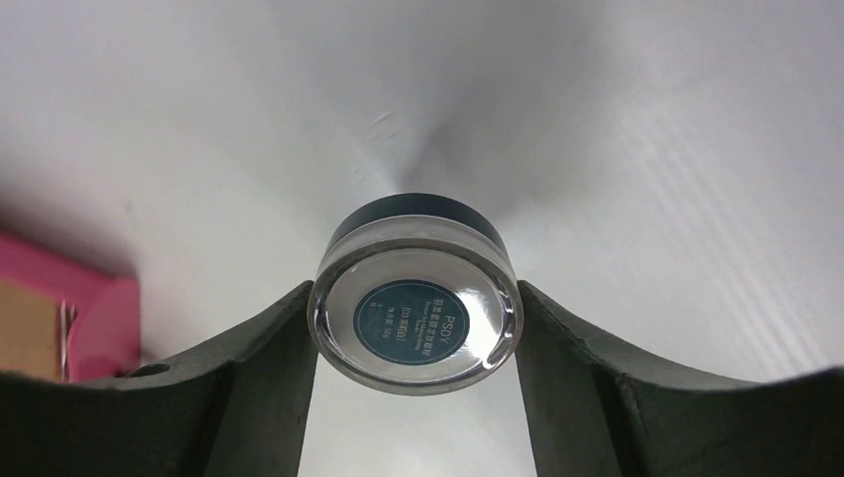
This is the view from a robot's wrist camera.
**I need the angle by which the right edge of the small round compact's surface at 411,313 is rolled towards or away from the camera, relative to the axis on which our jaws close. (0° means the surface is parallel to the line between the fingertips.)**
3 deg towards

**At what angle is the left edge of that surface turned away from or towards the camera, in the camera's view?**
5 deg away

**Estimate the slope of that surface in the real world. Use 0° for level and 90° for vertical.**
12 deg

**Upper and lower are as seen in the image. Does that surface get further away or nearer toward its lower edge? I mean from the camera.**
Further away

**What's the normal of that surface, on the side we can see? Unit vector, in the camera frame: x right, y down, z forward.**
(-0.04, 0.48, -0.88)

